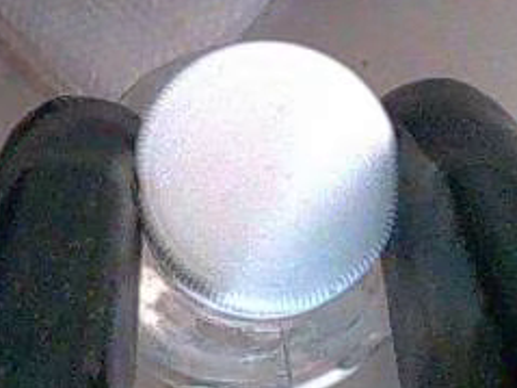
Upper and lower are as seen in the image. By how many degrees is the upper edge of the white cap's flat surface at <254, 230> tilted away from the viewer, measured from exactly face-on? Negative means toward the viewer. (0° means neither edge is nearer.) -7
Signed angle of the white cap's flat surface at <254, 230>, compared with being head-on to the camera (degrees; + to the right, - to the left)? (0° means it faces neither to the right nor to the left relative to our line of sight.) -3
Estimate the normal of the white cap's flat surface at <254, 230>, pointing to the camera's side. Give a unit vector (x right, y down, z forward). [-0.04, 0.08, -1.00]
